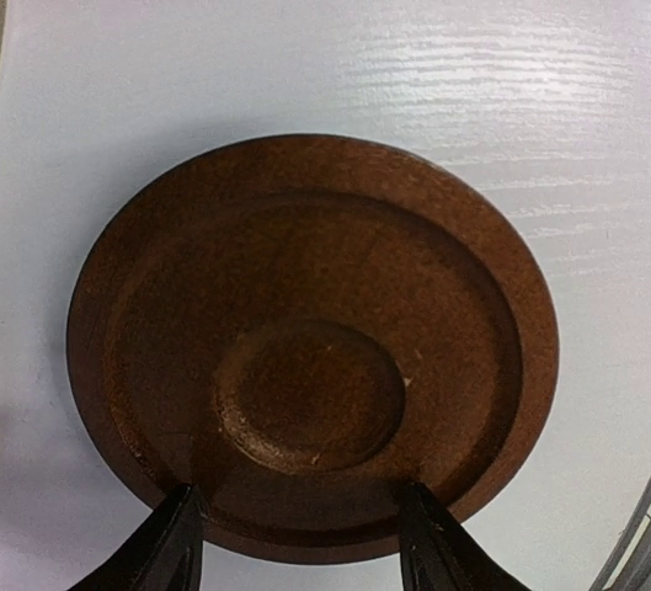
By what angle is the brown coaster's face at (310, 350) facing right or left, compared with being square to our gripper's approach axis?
3° left.

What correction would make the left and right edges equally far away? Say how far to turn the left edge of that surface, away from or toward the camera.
Turn it 3° toward the camera.

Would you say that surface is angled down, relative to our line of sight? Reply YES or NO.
YES

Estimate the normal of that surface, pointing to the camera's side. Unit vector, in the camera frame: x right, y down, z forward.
(-0.01, 0.33, -0.95)

